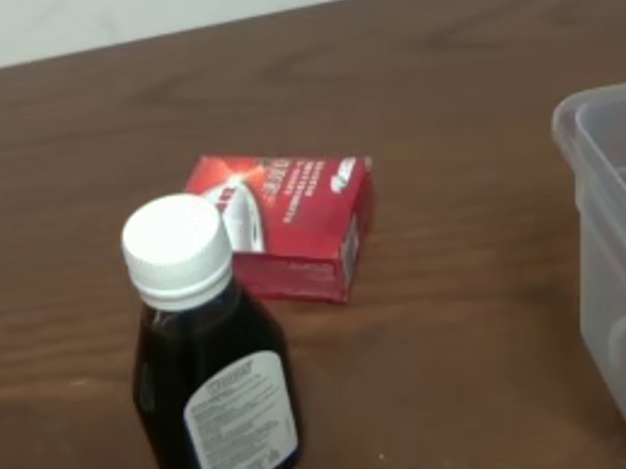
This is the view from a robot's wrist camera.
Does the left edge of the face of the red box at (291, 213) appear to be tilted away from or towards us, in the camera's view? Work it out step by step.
Normal (right, down, forward): x=-0.13, y=-0.66, z=-0.74
Result: away
